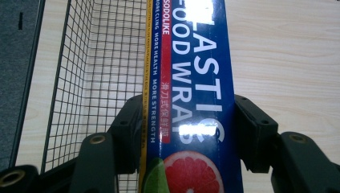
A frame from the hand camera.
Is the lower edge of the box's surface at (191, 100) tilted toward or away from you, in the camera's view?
toward
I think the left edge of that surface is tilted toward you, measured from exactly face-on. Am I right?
yes
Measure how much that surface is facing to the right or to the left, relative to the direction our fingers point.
11° right
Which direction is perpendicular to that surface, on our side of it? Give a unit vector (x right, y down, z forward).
[0.16, -0.28, -0.95]
